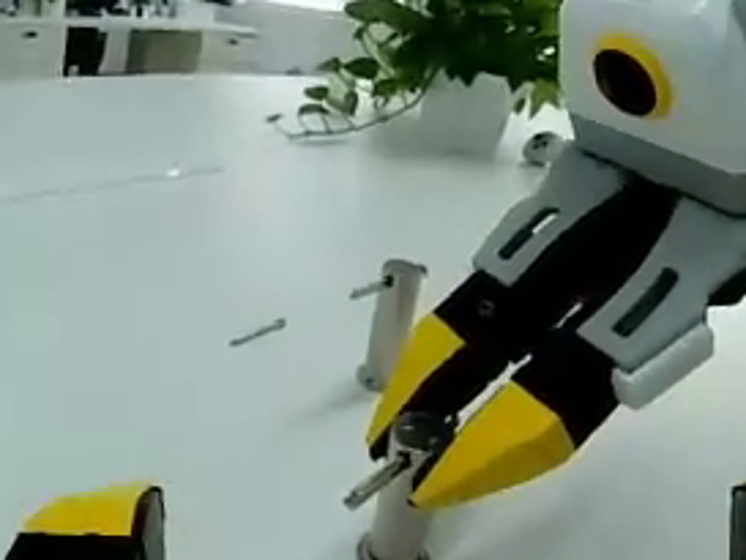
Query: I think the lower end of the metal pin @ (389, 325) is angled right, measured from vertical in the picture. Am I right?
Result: No
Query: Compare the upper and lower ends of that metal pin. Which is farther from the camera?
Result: Lower
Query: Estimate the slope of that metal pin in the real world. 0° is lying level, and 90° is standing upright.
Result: 87 degrees
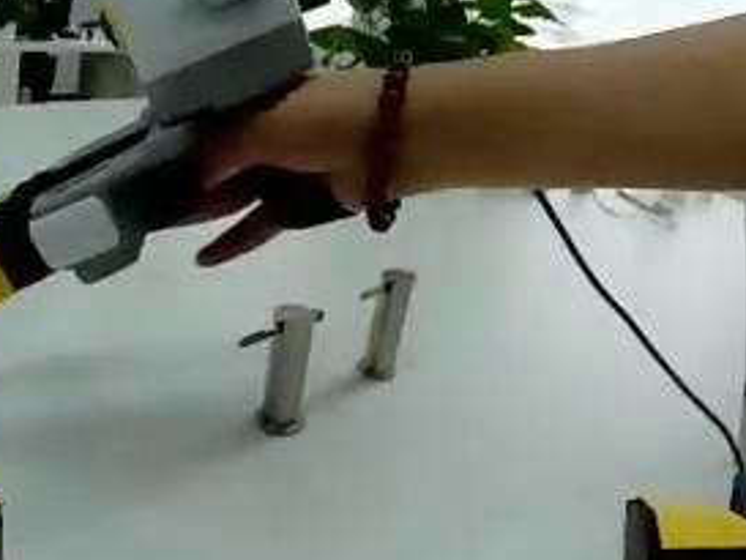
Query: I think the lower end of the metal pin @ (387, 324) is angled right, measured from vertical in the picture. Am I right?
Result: No
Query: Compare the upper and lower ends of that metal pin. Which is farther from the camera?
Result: Lower
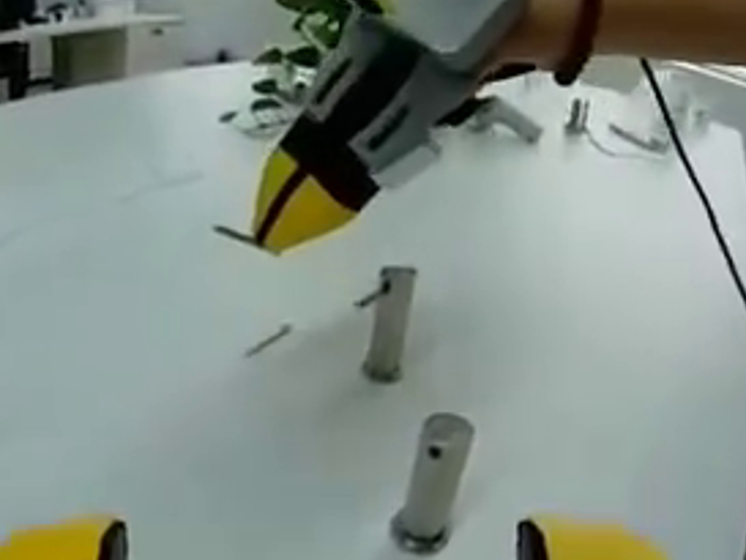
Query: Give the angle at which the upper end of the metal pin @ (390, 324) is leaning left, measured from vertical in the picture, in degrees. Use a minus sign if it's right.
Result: -11
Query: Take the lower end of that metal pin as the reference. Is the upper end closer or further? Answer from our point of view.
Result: Closer
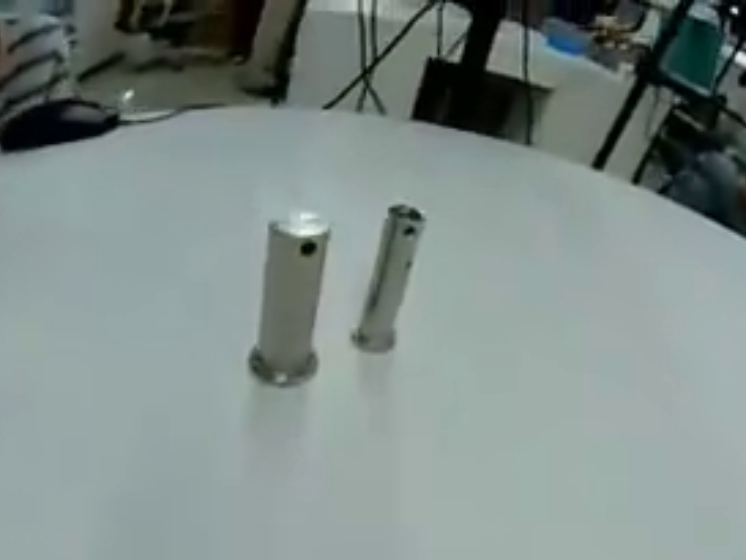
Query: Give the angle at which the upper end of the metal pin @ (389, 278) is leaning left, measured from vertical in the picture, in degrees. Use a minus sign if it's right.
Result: -15
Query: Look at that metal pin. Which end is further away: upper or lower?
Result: Lower
